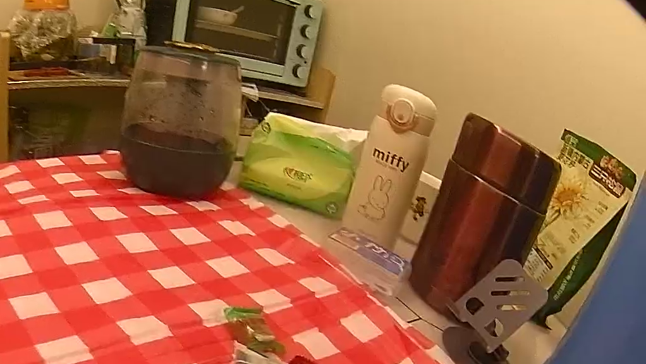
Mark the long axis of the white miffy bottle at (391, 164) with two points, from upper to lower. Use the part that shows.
(414, 90) and (364, 237)

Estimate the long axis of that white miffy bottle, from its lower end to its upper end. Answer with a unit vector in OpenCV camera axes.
(0.31, -0.91, -0.27)

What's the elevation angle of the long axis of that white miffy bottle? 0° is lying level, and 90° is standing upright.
89 degrees

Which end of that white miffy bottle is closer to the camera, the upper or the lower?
the upper end

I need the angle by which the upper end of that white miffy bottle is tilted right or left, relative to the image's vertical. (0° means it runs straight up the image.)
right by 19 degrees

